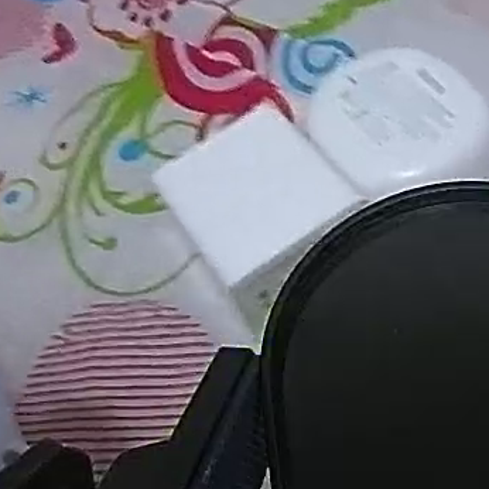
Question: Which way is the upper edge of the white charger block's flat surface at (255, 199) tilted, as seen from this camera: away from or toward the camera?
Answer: Away

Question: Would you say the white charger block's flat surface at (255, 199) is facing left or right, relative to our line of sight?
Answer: Left

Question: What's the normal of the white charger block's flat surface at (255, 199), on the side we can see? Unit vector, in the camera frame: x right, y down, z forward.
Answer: (-0.27, -0.58, -0.76)

